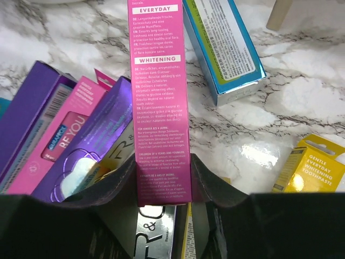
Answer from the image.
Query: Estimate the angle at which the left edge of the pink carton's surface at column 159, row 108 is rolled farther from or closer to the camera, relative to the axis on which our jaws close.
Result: 2 deg farther from the camera
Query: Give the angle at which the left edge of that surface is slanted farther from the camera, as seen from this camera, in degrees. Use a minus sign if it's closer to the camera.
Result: 6
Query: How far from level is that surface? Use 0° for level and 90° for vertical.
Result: 11 deg
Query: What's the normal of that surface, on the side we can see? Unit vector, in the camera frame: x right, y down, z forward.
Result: [-0.04, -0.02, -1.00]
